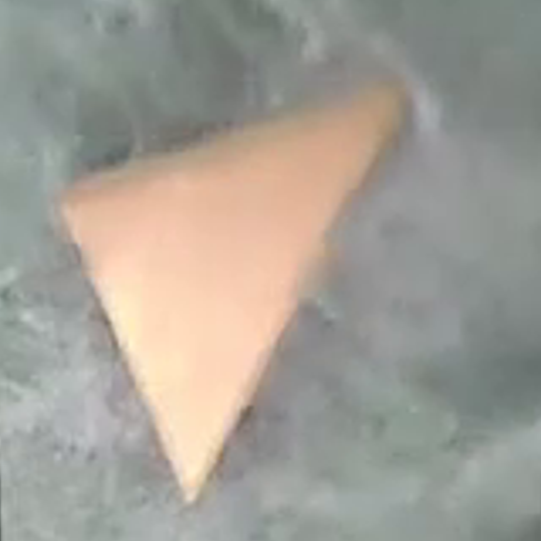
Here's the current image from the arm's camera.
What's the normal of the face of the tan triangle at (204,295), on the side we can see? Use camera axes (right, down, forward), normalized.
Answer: [-0.02, 0.14, -0.99]
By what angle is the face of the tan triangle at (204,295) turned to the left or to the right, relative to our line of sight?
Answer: left by 4°
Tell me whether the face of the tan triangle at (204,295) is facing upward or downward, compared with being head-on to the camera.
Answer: down
